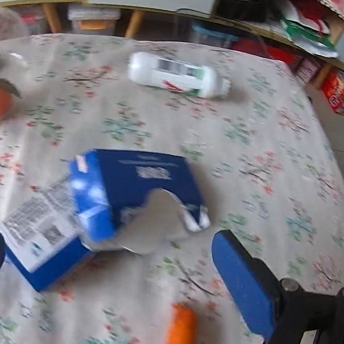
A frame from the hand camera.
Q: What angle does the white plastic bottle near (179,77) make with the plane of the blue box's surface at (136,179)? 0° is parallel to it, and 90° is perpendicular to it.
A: 16 degrees.
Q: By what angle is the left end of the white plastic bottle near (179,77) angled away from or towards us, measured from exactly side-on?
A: Towards by 12 degrees.
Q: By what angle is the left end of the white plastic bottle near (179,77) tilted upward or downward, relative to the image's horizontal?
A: Up by 13 degrees.
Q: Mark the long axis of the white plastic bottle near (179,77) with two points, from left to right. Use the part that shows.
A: (128,66) and (229,90)
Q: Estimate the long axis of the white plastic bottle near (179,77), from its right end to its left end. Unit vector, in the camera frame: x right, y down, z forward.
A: (-0.96, -0.18, -0.23)
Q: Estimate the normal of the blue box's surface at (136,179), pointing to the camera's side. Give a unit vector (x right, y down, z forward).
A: (0.54, -0.54, -0.64)
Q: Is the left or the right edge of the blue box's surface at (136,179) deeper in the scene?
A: Right.
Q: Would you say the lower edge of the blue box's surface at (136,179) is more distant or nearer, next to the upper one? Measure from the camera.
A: Nearer.
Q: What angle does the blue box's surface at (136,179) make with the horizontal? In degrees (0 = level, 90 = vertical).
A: 21 degrees.
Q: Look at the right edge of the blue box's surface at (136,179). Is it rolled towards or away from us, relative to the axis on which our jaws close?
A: Away.
